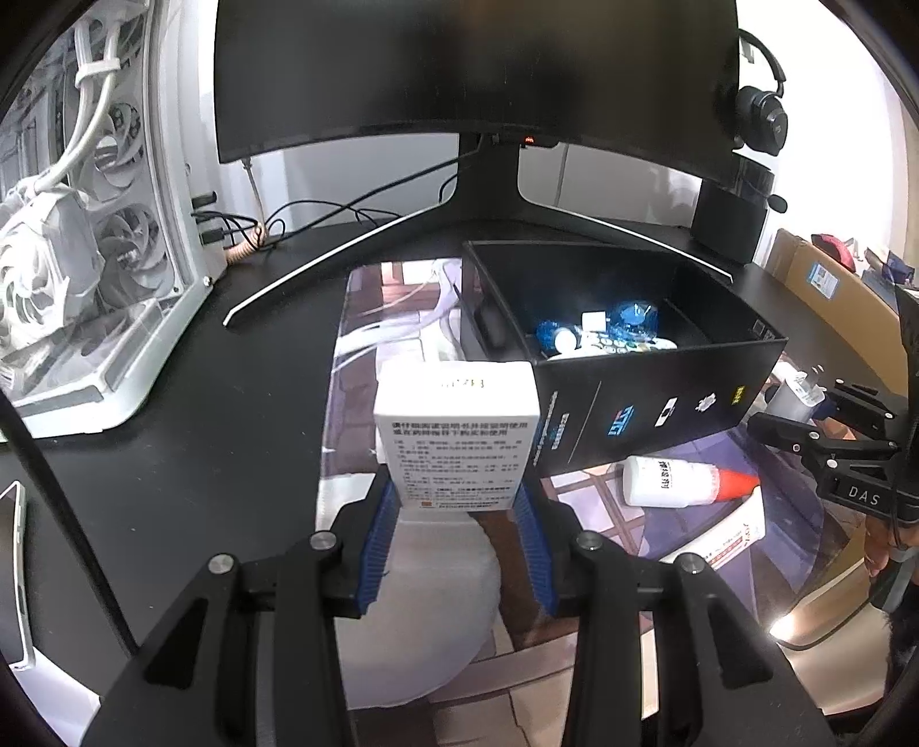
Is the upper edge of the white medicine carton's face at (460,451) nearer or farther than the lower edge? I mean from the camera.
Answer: nearer
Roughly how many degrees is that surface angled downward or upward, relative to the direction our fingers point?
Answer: 30° downward
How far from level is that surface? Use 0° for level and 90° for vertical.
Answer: 86°
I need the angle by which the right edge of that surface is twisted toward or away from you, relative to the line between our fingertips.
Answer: 1° toward me
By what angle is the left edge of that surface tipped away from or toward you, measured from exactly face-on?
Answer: 1° away from me
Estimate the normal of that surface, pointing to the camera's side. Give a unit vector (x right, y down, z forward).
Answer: x=-0.01, y=0.70, z=-0.72
